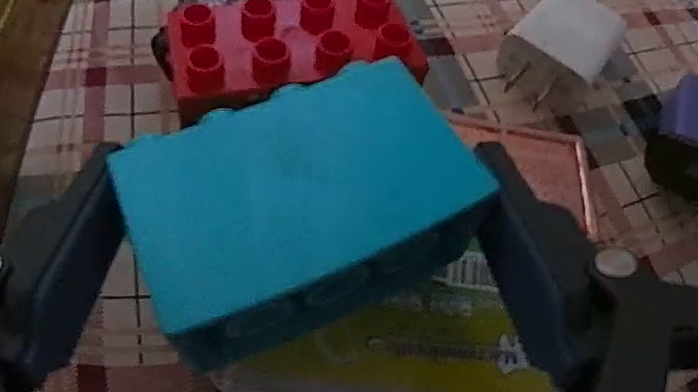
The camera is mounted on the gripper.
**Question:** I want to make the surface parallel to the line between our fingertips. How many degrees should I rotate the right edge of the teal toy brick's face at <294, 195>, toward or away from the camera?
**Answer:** 0°

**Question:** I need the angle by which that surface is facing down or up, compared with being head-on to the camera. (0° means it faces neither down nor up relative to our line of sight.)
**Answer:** Up by 29°

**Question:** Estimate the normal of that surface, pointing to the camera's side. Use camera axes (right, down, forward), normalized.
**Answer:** [0.08, -0.48, -0.87]

